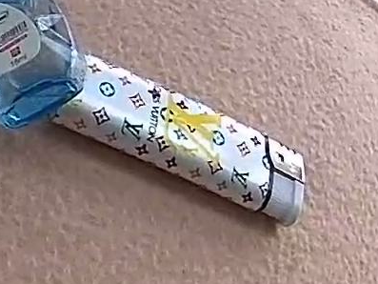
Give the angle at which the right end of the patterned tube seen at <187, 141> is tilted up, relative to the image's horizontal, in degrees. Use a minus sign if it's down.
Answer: -27
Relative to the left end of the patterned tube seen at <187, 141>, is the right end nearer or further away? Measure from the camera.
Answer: Further away
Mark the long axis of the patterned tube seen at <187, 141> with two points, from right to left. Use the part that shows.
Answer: <304, 204> and <64, 84>
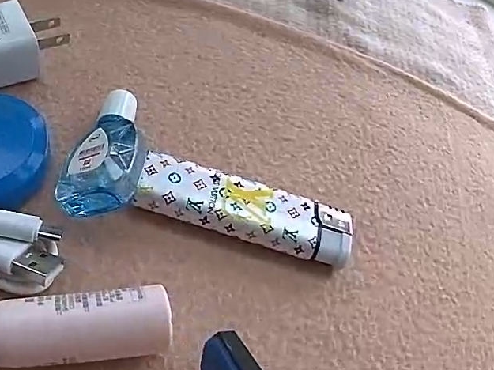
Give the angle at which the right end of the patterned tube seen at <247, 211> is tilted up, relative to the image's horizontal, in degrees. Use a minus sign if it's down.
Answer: -18
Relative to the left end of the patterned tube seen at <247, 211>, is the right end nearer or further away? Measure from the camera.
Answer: Further away
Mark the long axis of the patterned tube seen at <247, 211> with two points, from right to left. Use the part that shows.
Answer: <353, 246> and <139, 178>
